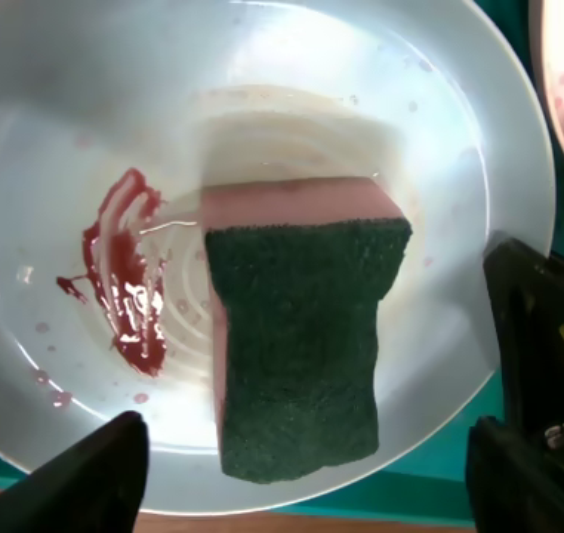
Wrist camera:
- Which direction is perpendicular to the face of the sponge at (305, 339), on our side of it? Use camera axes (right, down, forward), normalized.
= [0.19, 0.45, -0.87]
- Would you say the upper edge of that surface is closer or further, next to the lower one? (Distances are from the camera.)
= Closer.
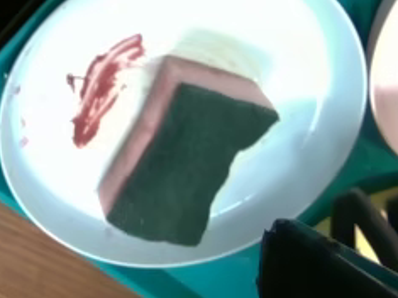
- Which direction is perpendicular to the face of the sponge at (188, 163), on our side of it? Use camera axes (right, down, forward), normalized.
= [0.32, 0.54, -0.78]
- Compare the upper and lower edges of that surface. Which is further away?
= The lower edge.
